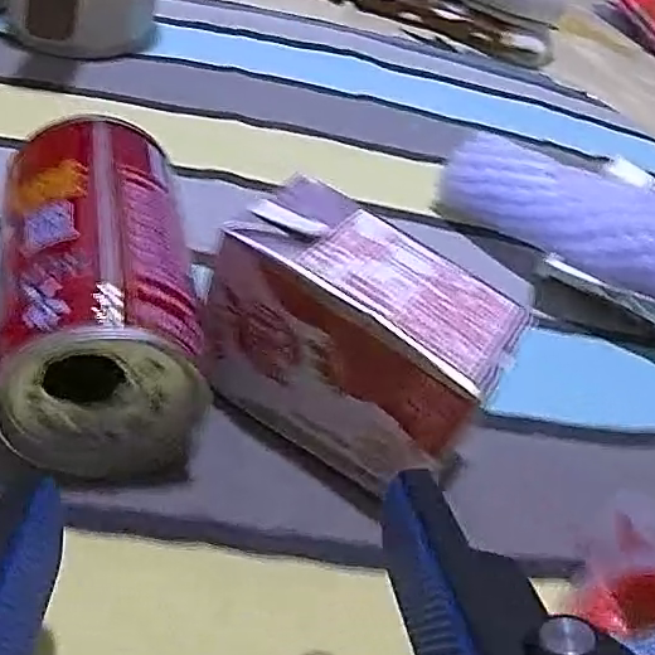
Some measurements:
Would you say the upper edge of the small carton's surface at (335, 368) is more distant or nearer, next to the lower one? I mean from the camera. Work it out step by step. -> Normal (right, down, forward): [-0.48, 0.48, -0.74]
Result: nearer
